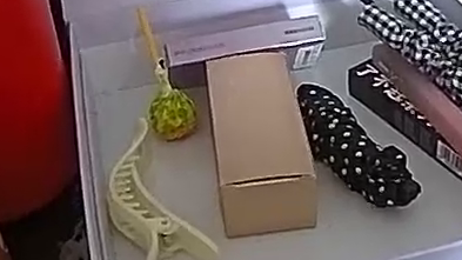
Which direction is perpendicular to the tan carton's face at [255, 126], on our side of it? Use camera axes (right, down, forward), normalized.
x=-0.05, y=-0.76, z=-0.65
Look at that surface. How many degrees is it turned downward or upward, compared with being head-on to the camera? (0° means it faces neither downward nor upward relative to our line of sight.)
50 degrees up
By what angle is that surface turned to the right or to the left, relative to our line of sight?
3 degrees left
